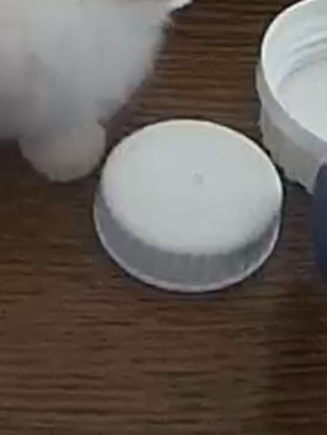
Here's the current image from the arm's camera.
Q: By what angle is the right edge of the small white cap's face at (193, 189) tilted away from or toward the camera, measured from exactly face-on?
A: Away from the camera by 7 deg.
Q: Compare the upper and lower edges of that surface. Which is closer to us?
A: The lower edge.
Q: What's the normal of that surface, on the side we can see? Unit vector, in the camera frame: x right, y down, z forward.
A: (0.08, -0.63, -0.77)
